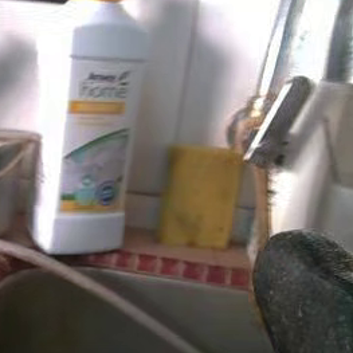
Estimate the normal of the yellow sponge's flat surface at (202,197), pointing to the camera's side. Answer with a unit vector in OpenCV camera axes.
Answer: [0.07, 0.20, -0.98]
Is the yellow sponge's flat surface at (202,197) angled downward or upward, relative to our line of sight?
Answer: Downward
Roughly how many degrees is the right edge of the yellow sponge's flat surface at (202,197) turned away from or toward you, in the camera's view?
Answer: Away from me by 7°
